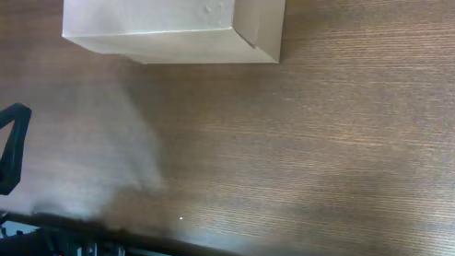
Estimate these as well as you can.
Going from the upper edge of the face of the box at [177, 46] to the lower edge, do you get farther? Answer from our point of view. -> yes
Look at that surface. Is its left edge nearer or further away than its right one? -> further away
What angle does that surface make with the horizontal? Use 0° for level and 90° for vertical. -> 88°
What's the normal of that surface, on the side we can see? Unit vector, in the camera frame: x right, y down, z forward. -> [-0.08, 1.00, -0.02]
